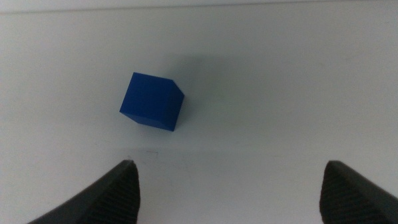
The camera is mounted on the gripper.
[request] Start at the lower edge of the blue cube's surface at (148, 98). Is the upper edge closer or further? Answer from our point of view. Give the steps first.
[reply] Normal (right, down, forward): x=-0.18, y=-0.32, z=-0.93
Result: further
